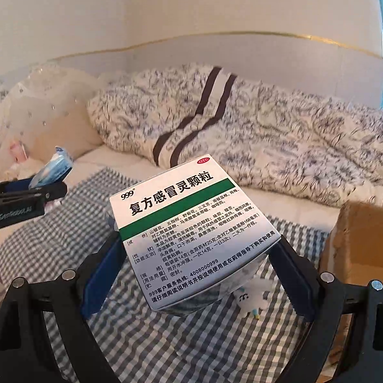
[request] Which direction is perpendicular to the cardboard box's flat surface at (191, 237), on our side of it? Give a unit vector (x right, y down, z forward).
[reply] [-0.09, -0.61, -0.79]
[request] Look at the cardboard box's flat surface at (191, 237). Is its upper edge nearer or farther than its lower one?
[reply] farther
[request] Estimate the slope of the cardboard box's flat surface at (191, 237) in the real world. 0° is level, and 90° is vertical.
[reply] 17°
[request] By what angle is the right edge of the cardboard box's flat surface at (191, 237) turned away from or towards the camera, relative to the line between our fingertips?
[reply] 4° towards the camera
